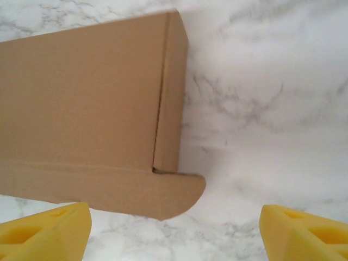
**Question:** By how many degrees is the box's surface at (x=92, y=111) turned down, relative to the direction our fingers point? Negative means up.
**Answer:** -38

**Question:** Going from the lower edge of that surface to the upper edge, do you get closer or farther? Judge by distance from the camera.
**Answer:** Farther

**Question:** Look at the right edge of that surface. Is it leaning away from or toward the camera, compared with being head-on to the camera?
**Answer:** Toward

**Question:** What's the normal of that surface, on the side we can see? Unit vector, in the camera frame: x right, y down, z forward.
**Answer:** x=-0.33, y=-0.22, z=-0.92

